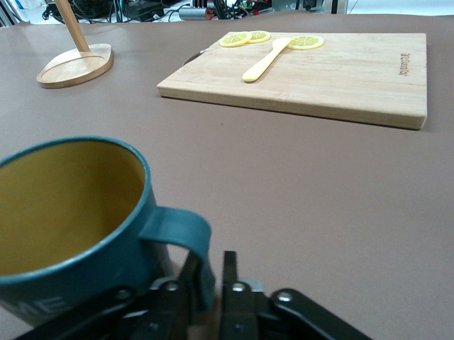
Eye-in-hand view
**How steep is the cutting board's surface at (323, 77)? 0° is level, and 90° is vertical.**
1 deg

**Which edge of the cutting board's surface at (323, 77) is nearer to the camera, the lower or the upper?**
Lower

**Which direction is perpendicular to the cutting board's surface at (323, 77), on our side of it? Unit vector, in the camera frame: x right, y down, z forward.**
x=-0.14, y=-0.73, z=-0.67

